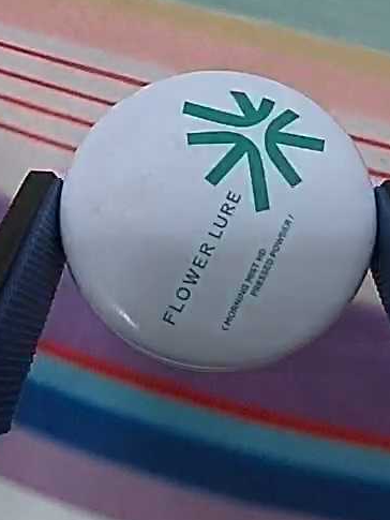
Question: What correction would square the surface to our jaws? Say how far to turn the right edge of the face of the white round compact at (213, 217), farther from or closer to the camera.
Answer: turn it closer to the camera by 2 degrees

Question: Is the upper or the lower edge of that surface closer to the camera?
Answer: lower

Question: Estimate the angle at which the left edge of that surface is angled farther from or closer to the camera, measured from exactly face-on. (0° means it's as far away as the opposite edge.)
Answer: closer by 2 degrees

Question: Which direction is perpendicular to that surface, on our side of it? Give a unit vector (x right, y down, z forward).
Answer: (0.01, -0.22, -0.98)

